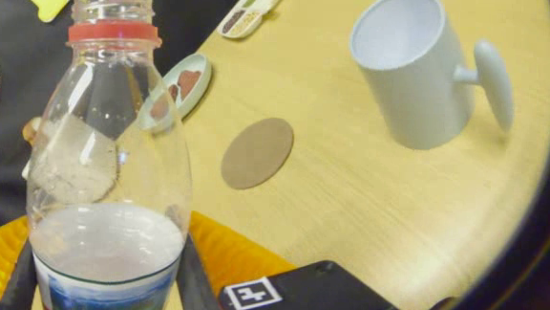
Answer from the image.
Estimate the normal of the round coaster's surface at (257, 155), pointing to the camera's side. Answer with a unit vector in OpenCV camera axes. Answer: (-0.52, -0.53, -0.67)
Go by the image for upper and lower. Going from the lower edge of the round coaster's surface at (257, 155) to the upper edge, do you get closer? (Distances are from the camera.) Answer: No
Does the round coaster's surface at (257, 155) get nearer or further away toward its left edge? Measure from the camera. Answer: Further away
